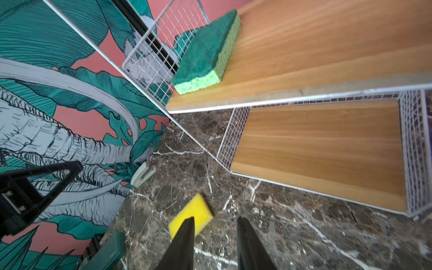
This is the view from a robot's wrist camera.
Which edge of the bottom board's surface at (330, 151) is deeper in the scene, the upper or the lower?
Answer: the upper edge
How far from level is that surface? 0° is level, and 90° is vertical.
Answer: 0 degrees
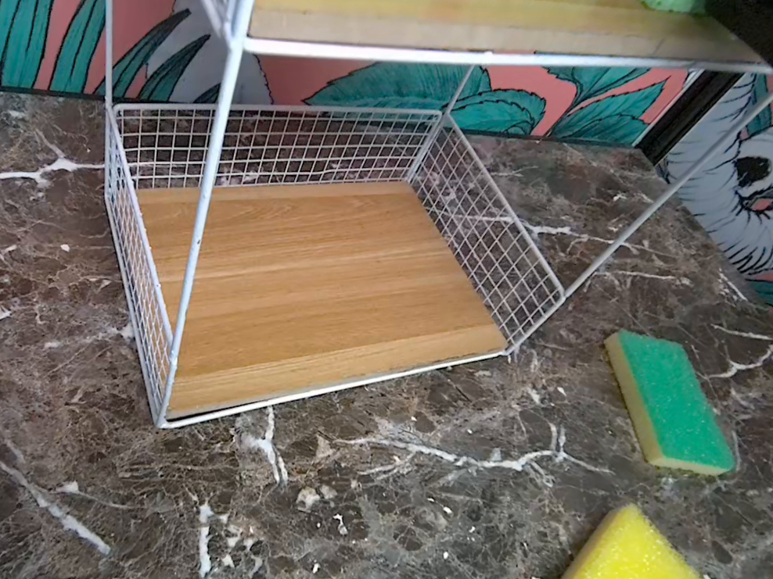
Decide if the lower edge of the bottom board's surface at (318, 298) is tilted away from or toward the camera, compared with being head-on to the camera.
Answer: toward the camera
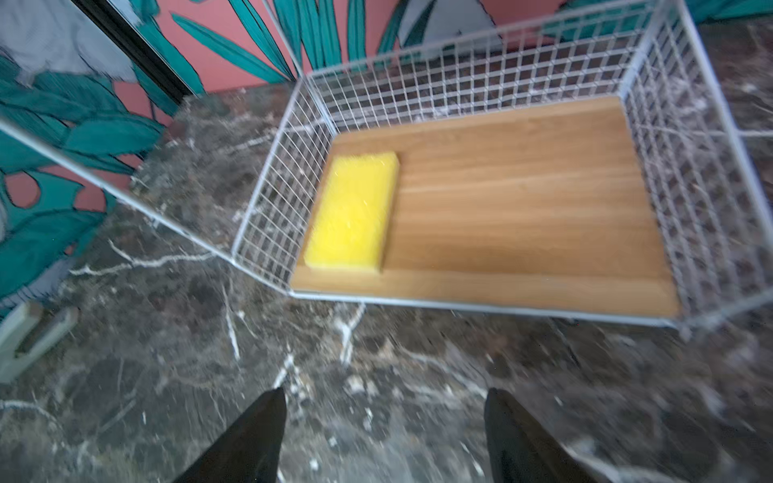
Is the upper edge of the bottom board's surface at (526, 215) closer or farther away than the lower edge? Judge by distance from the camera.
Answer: farther away
